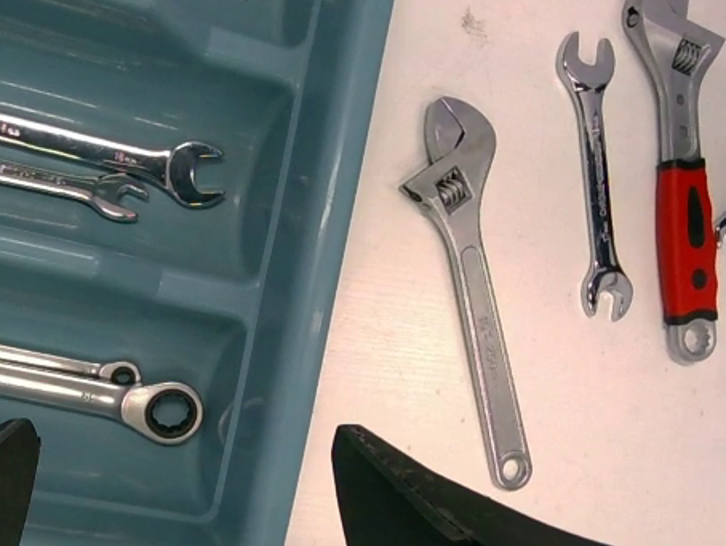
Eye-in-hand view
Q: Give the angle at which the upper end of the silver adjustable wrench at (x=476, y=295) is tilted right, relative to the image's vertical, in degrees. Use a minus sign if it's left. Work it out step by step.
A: Ends: upper (x=435, y=98); lower (x=514, y=490)
Result: -11
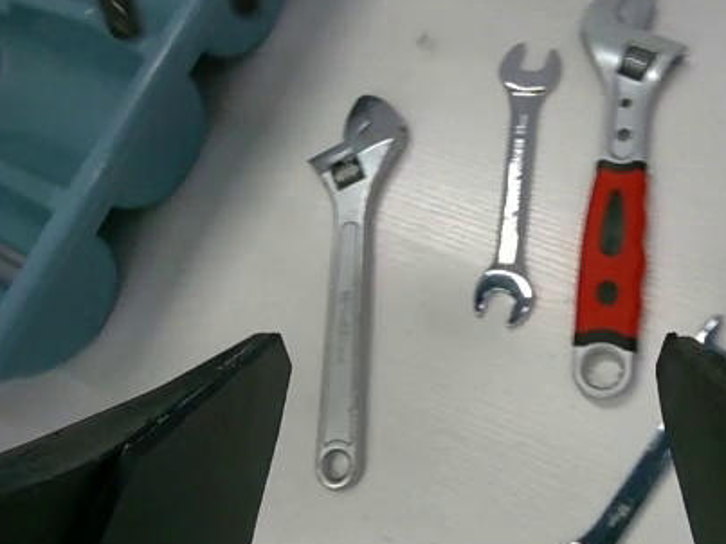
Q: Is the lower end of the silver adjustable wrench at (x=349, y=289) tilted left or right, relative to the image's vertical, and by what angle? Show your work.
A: Ends: lower (x=338, y=489); upper (x=360, y=94)
Result: 3 deg left
